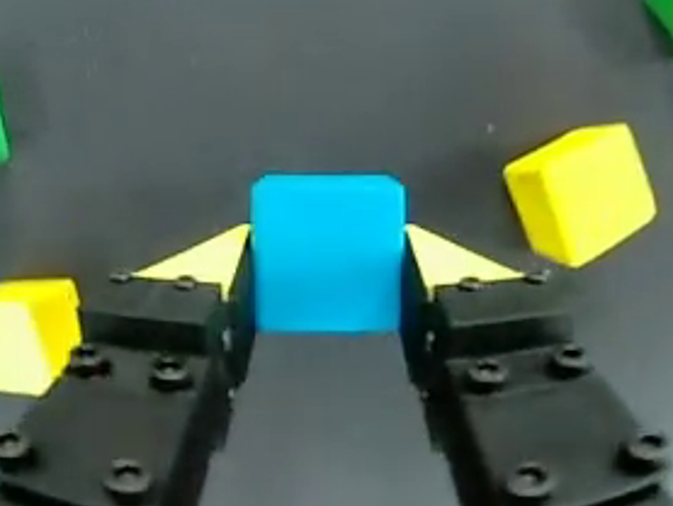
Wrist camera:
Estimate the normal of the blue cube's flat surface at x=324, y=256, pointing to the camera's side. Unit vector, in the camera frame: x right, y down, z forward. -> x=0.06, y=0.24, z=-0.97
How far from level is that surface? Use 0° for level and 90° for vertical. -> 3°
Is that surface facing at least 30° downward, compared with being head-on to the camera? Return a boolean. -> false
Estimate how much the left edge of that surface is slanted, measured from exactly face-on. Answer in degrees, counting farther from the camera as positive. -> -2
